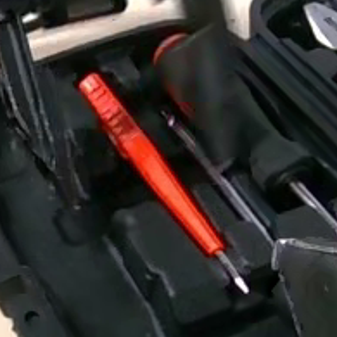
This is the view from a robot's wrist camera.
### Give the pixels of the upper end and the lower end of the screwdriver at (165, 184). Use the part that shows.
(83, 78) and (248, 292)

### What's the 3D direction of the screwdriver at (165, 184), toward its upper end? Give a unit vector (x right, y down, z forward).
(-0.51, -0.65, 0.56)

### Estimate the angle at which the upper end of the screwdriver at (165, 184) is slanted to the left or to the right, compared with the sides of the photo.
left by 38 deg

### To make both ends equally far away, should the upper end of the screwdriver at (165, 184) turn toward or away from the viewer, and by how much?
turn it toward the viewer by 34 deg

